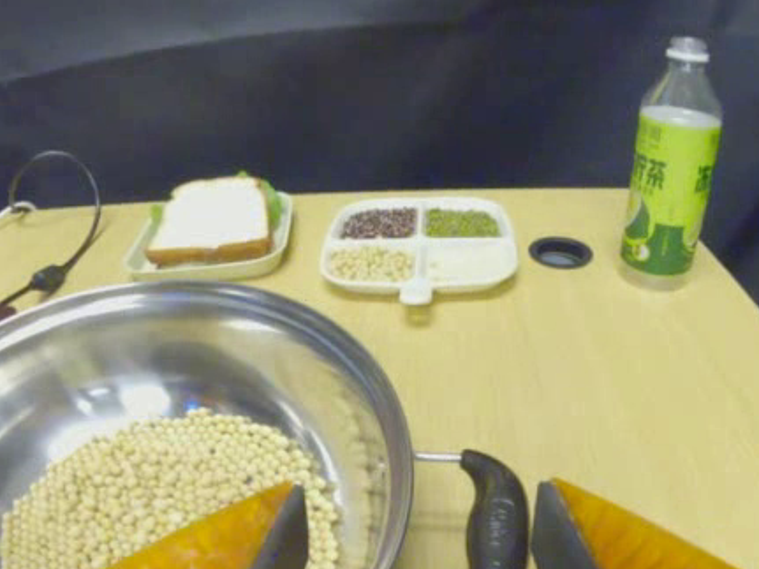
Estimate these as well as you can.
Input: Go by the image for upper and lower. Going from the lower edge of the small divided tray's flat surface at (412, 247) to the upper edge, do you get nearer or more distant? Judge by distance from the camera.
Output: more distant
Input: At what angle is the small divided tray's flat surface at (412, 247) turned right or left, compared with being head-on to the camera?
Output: 3° left
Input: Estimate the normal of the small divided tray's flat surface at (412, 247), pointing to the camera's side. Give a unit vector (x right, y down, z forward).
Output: [-0.06, -0.82, -0.57]
